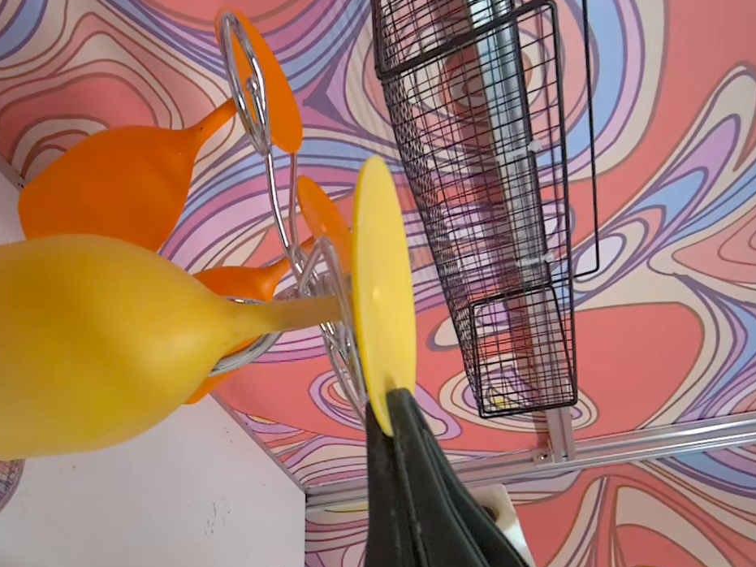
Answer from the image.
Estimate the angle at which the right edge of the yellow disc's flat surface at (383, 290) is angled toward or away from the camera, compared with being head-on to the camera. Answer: away from the camera by 76 degrees
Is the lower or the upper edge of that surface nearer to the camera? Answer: the lower edge
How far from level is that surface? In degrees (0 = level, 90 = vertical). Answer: 11 degrees
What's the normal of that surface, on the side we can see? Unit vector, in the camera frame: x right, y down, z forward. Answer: x=0.96, y=-0.12, z=-0.25
